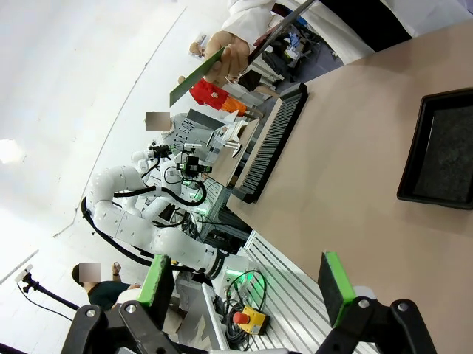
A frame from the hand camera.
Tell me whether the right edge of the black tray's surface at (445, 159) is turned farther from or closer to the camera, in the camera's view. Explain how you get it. Normal (right, down, forward): (-0.86, -0.45, -0.26)
Result: Closer.
